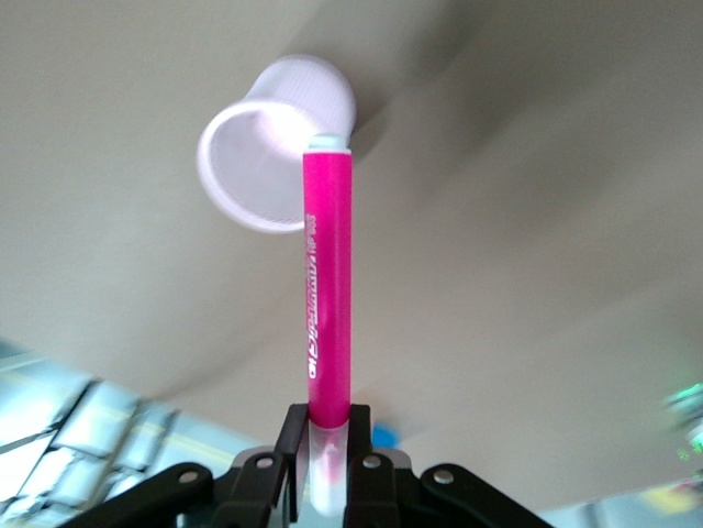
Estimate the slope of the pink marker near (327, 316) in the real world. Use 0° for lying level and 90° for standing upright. 24°
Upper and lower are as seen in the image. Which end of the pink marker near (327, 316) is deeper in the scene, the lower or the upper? lower
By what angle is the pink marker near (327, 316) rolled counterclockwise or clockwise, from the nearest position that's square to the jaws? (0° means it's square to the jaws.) 2° CW
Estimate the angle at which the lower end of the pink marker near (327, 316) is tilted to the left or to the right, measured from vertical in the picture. 0°
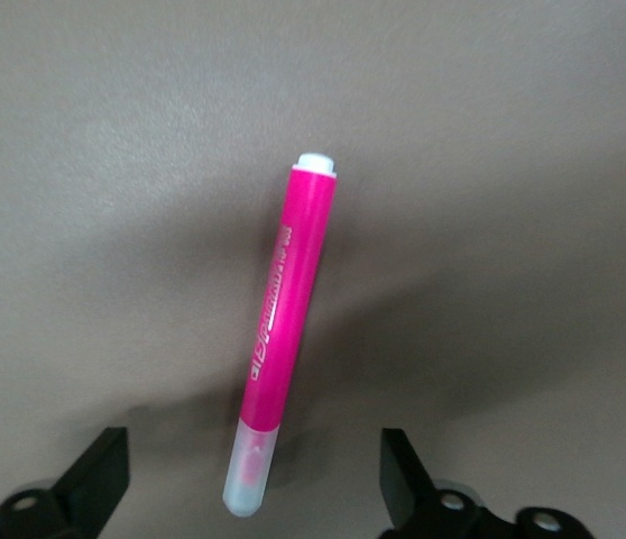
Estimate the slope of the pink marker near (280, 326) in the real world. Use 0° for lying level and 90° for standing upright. 4°
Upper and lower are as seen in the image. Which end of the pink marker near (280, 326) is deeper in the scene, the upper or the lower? lower
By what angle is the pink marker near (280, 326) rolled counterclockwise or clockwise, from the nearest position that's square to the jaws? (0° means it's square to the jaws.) 13° CW
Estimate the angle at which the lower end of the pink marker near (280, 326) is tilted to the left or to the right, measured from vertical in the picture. 13° left
